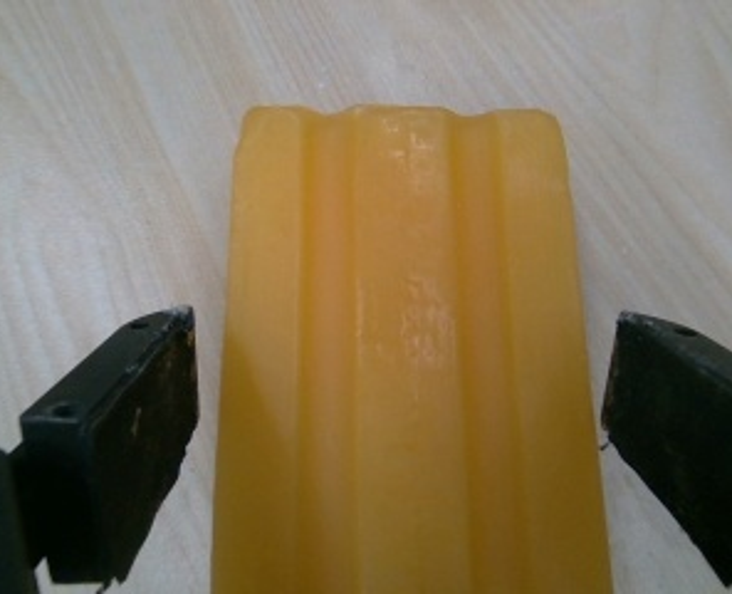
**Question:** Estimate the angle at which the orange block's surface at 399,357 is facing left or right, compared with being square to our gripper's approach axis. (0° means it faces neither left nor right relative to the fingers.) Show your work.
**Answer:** Normal (right, down, forward): (0.06, -0.22, -0.97)
Fingers: (-0.04, -0.31, 0.95)
Result: Right by 1 degree.

